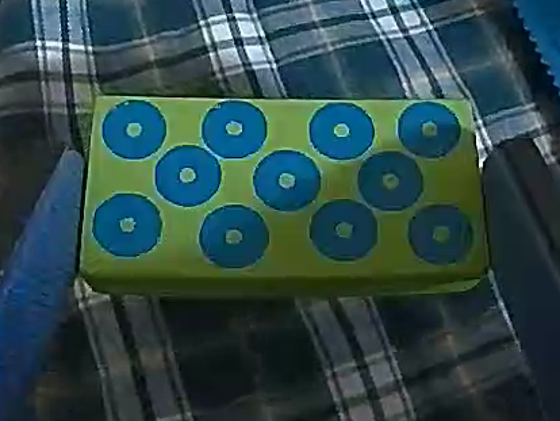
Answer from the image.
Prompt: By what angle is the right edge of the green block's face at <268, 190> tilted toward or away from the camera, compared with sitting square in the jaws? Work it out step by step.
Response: Normal (right, down, forward): [0.05, -0.30, -0.95]
Line between the fingertips: [1.00, 0.00, 0.00]
Result: 3 deg away

